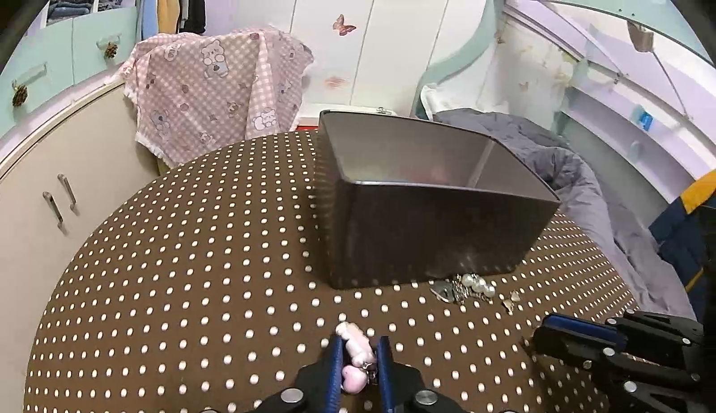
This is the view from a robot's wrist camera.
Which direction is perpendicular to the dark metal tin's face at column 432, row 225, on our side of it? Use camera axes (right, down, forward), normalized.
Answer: [0.21, 0.60, -0.77]
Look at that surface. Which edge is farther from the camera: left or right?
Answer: right
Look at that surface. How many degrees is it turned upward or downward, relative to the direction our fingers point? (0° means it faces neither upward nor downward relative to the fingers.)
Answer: down by 37°
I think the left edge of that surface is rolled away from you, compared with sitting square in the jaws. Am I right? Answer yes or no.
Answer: no
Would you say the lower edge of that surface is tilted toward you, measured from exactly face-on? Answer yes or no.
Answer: no
